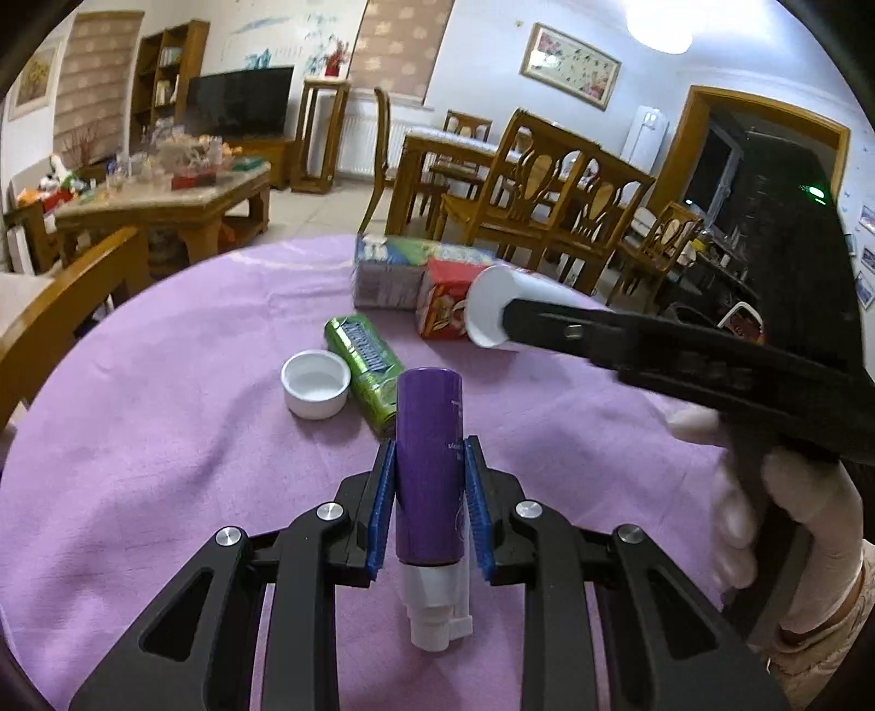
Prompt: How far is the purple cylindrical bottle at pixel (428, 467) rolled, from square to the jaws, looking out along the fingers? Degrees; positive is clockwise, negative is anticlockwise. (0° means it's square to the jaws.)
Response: 0

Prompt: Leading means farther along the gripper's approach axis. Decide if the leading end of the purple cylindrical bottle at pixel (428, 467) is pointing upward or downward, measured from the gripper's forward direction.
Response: Up.

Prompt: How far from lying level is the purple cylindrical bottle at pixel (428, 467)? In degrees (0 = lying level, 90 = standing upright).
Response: 30°.

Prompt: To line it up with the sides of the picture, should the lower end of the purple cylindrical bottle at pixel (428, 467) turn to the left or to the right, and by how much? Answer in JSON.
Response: {"turn": "none", "degrees": 0}

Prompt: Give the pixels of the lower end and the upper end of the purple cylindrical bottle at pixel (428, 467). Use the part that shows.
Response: (428, 565) and (428, 368)

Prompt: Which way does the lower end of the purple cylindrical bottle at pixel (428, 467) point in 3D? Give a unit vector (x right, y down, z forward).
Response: [0.01, 0.96, -0.27]

